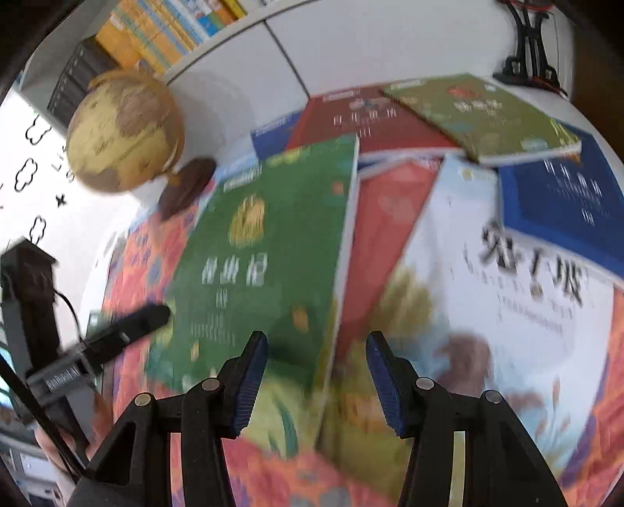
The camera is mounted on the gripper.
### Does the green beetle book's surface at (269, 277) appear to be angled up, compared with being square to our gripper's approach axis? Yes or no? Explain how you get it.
Normal (right, down, forward): x=-0.42, y=-0.46, z=-0.79
Fingers: x=0.01, y=-0.16, z=0.99
Result: yes

